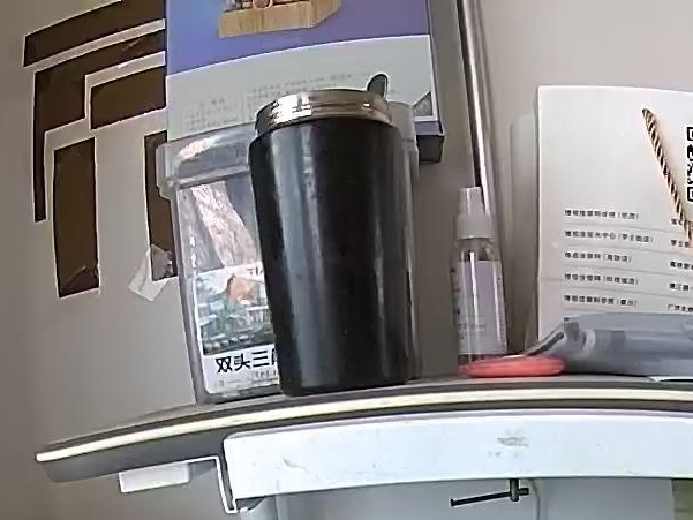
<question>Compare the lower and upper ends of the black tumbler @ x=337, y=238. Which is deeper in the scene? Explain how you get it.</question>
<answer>Ends: upper x=318, y=90; lower x=357, y=389
Axis, lower to upper (right, down, forward): (-0.13, -0.98, 0.11)
Result: The upper end</answer>
